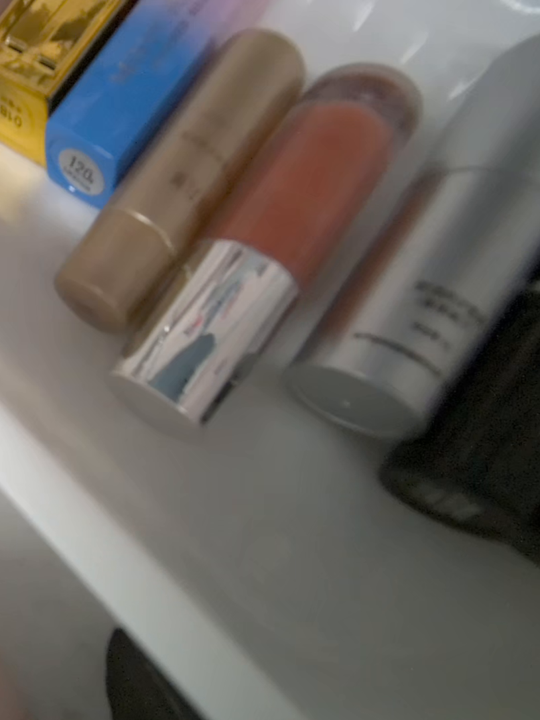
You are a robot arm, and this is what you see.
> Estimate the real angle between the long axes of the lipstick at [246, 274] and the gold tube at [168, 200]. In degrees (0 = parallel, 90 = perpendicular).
5 degrees.
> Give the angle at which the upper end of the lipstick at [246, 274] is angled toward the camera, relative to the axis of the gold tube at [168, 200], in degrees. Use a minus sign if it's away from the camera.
-4
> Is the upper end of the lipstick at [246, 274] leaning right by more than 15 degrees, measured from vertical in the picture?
Yes.
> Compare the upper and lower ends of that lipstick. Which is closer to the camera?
The lower end.
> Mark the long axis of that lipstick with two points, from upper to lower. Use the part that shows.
[389, 68] and [146, 419]
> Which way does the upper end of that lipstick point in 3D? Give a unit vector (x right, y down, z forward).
(0.47, -0.78, 0.40)
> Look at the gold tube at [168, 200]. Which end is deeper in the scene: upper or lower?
The upper end.
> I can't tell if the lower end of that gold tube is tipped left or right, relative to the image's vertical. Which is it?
Left.
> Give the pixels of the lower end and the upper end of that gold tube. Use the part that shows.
[83, 319] and [285, 38]
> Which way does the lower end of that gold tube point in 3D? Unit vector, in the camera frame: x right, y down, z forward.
(-0.52, 0.79, -0.34)
